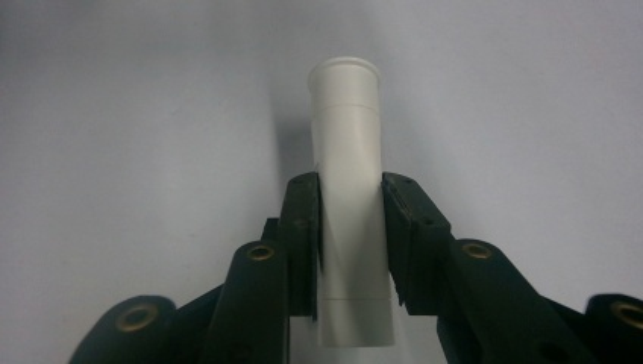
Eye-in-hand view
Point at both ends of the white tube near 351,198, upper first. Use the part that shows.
342,57 and 361,345
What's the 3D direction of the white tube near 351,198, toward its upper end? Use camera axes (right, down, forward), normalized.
[-0.03, -0.94, 0.35]
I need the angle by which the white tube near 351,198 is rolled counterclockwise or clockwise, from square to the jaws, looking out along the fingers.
CCW by 2 deg
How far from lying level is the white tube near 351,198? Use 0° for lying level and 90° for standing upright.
4 deg
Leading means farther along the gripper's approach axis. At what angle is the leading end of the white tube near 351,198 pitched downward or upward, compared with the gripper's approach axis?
Up by 52 deg
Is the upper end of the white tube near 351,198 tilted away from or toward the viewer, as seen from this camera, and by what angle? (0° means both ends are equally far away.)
Away by 21 deg
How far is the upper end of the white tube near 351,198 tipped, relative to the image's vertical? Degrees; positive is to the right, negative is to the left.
-4
